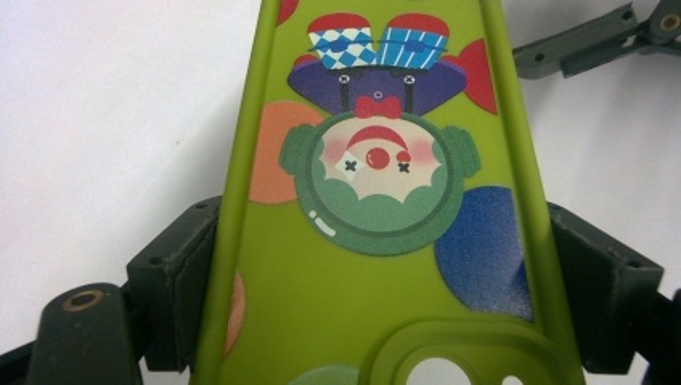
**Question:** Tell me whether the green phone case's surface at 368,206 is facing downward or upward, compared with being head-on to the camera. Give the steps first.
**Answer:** Normal (right, down, forward): x=-0.03, y=-0.40, z=-0.92
Result: up

